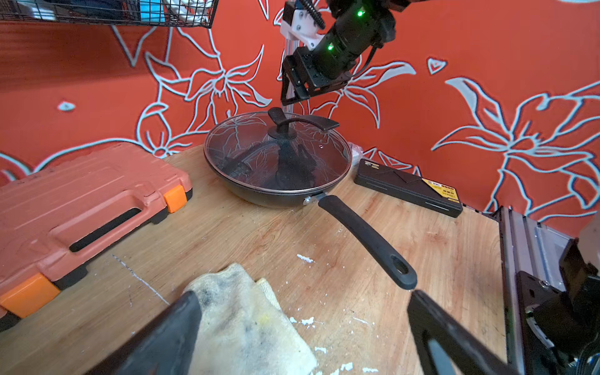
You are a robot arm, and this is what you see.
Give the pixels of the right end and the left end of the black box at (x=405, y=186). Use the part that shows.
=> (x=464, y=205) and (x=356, y=170)
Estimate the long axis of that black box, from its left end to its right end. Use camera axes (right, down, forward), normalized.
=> [0.92, 0.32, -0.23]
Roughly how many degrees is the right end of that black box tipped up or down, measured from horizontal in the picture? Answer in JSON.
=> {"direction": "down", "degrees": 18}
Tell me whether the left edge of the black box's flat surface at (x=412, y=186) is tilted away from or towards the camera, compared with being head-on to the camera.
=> Towards.
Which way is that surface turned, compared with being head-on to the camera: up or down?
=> Up.
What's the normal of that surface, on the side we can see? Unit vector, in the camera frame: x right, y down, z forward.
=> [0.11, -0.76, -0.64]
